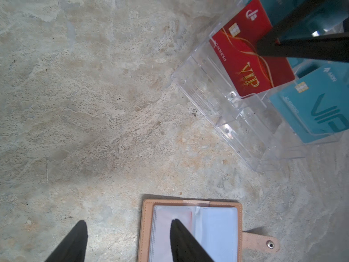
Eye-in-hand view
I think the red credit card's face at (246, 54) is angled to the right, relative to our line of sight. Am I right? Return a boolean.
False
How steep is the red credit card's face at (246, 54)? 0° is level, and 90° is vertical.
85 degrees
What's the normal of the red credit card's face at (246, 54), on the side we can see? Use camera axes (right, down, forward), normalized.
x=-0.63, y=0.52, z=-0.57
